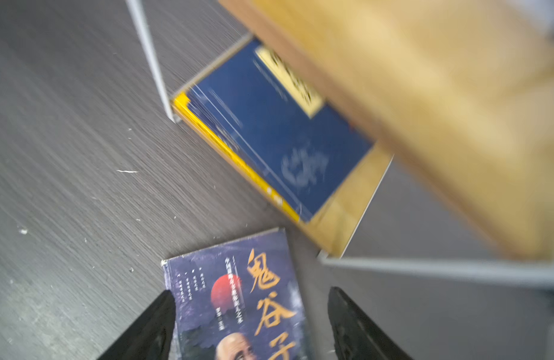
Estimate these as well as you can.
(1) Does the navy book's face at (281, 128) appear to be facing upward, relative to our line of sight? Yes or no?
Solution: Yes.
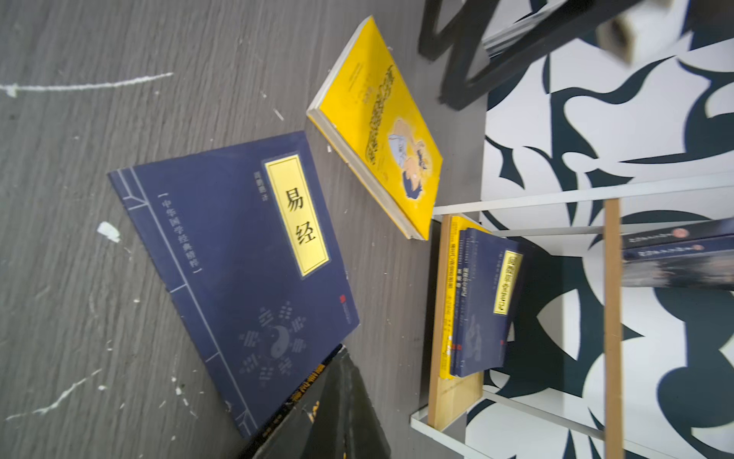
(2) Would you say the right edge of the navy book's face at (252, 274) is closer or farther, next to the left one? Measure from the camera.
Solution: Farther.
